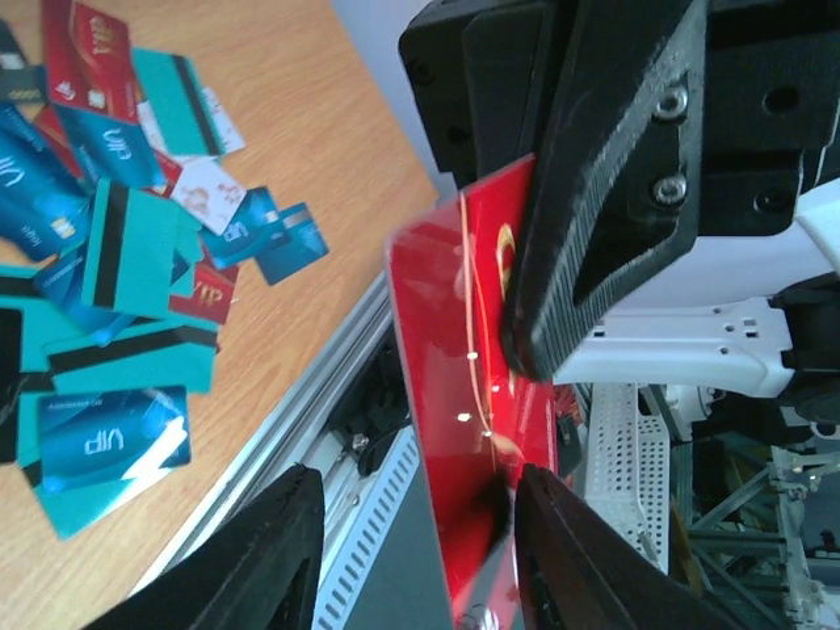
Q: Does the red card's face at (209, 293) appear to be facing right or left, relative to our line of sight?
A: Right
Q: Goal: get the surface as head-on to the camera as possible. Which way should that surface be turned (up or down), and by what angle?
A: Turn it 14 degrees down
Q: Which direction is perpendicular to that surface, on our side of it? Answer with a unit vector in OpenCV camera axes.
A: x=0.81, y=-0.18, z=-0.56
